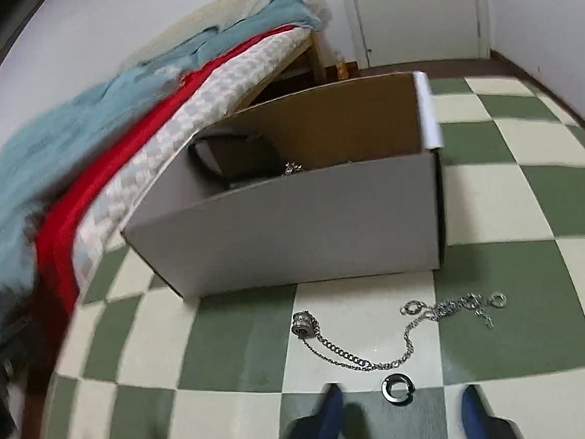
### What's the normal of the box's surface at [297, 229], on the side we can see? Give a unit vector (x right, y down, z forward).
[-0.19, 0.67, -0.71]

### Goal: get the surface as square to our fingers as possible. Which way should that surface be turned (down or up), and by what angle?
Turn it 44° up

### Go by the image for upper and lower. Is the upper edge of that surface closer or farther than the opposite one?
Closer

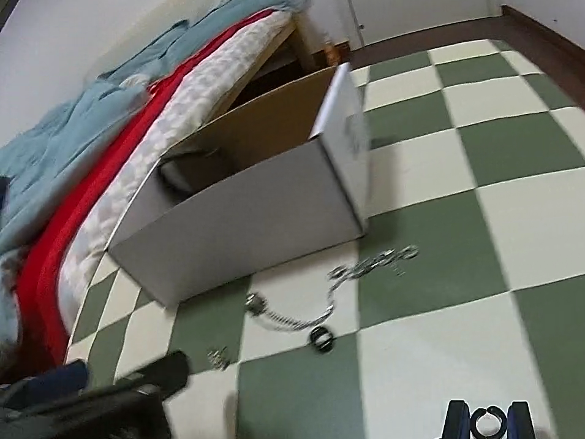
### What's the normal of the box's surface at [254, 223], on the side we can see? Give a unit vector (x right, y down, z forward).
[-0.12, 0.66, -0.74]

